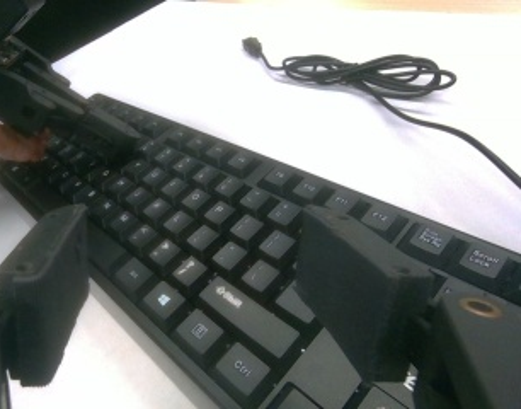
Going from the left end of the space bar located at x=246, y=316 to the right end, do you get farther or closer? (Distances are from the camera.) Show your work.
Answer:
Ends: right x=289, y=349; left x=206, y=285
Axis, left to right (right, down, forward): x=0.79, y=0.40, z=-0.47
Result: closer
